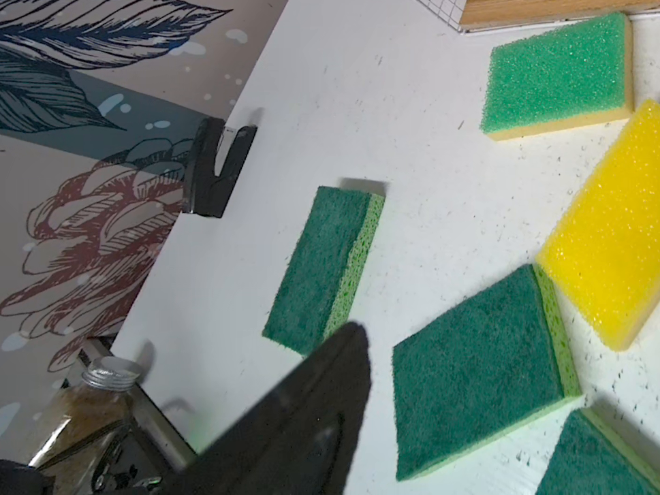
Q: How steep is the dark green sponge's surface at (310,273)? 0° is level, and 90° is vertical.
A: 3 degrees
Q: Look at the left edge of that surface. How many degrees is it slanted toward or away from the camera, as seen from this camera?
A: 55 degrees away
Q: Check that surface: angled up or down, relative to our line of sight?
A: up
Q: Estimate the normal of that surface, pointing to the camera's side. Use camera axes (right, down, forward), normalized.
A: [-0.79, -0.22, -0.58]
